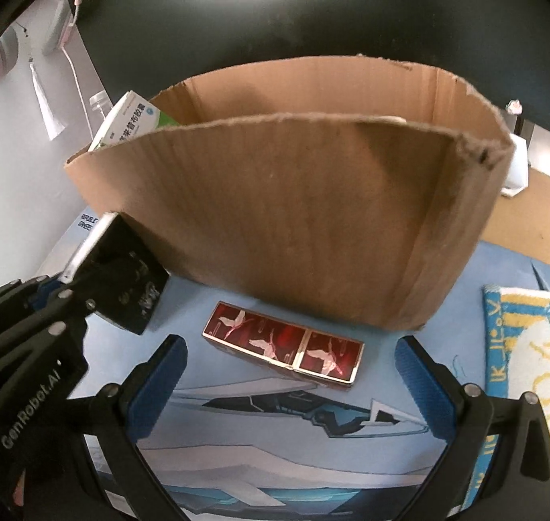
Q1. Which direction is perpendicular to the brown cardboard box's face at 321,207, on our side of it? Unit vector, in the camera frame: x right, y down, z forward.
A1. [-0.38, 0.79, -0.47]

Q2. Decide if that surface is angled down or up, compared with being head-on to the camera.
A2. down

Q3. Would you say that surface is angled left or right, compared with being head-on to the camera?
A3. left

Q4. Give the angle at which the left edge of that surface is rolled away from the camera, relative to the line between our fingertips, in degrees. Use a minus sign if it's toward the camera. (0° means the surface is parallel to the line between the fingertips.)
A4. 21

